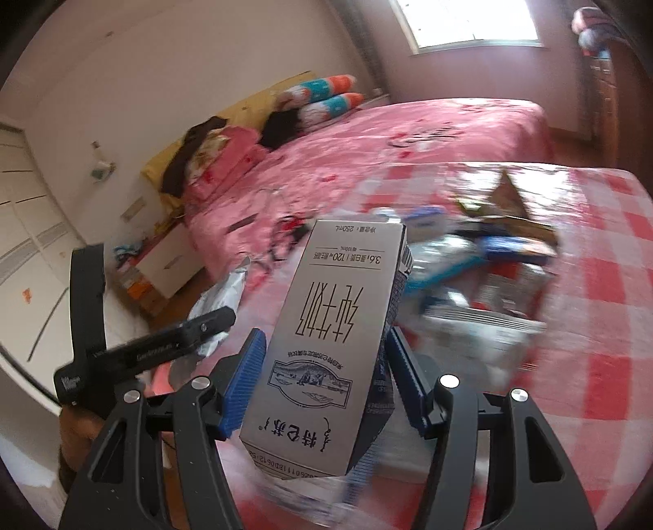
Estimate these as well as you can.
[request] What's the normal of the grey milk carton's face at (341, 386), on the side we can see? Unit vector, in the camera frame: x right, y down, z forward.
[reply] x=-0.29, y=-0.52, z=-0.80
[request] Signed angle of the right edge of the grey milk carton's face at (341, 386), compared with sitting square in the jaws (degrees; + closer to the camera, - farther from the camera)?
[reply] 17
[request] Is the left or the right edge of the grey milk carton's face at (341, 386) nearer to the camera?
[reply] Right.
